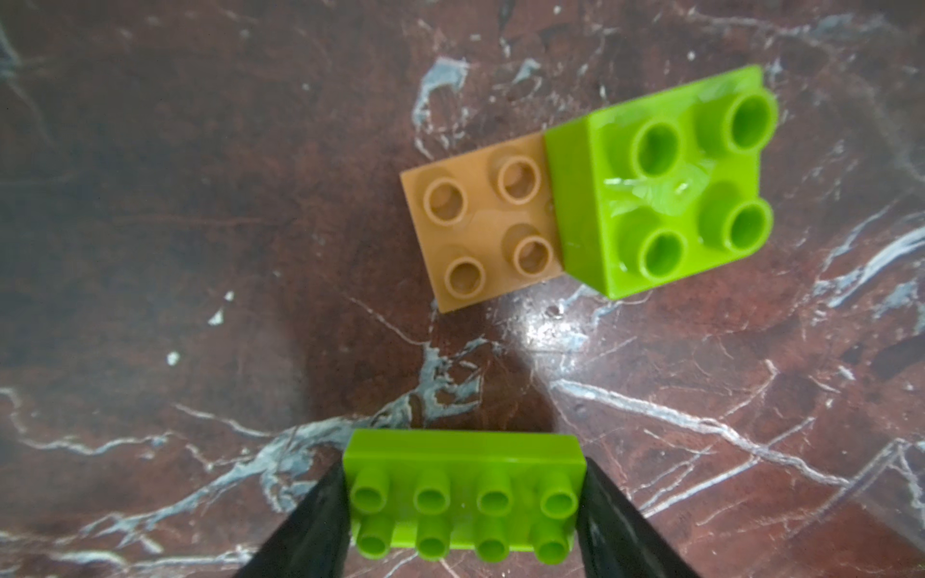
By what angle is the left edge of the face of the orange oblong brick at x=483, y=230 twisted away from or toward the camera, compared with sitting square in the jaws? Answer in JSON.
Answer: {"direction": "toward", "degrees": 6}
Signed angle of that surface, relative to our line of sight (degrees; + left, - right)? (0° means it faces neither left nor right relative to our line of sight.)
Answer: -10
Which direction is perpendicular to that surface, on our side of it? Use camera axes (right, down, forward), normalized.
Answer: (0.11, 0.26, -0.96)
